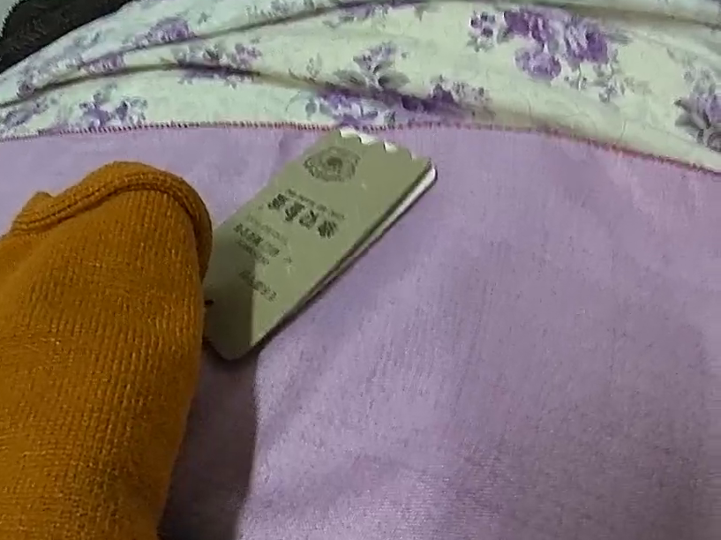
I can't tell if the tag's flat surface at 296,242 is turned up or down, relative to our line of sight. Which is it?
up
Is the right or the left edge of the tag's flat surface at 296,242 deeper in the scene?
left
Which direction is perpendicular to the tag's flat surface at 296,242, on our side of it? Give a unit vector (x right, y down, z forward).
x=-0.25, y=-0.66, z=-0.71
